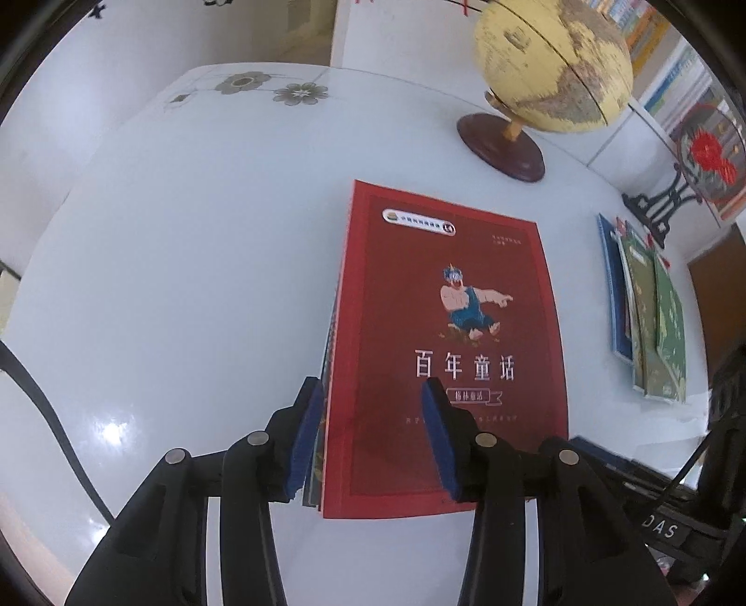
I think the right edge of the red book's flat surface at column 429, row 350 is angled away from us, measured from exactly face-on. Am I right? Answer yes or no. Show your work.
Normal (right, down, forward): (0.17, -0.38, -0.91)
Result: yes
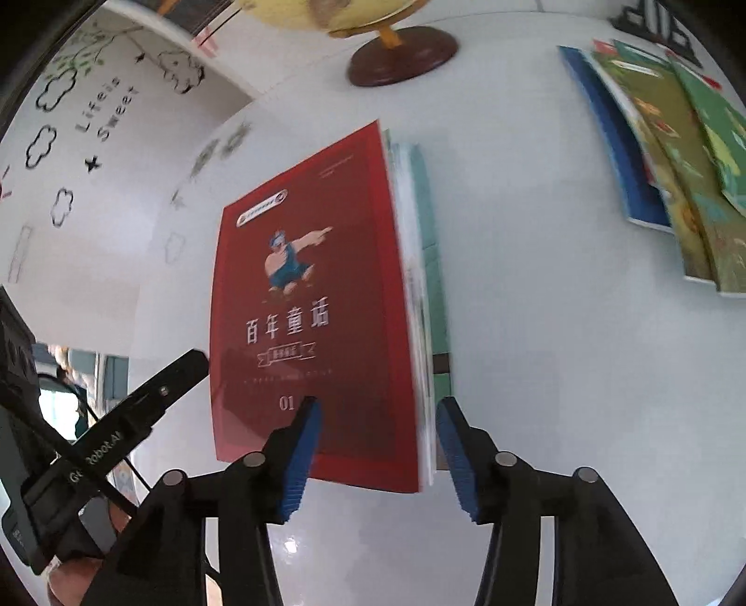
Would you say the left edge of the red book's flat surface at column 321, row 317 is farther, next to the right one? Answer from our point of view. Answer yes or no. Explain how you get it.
Normal (right, down, forward): (-0.46, -0.24, -0.85)
Result: yes
